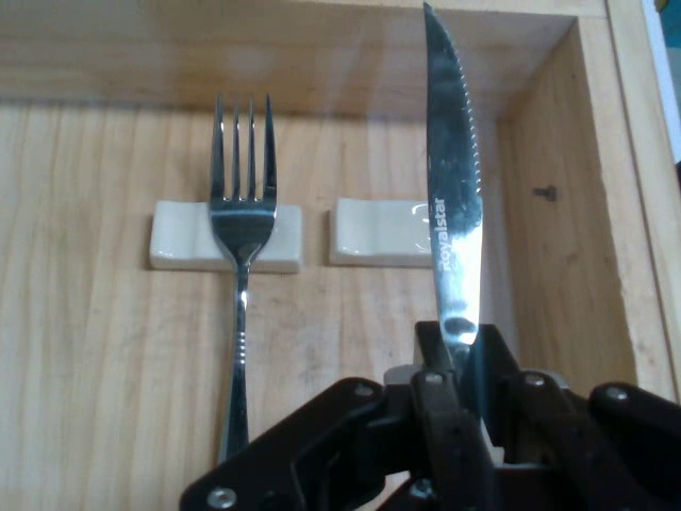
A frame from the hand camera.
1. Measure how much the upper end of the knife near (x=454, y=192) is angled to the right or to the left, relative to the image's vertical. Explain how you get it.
Ends: upper (x=442, y=1); lower (x=466, y=373)
Result: 4° left.
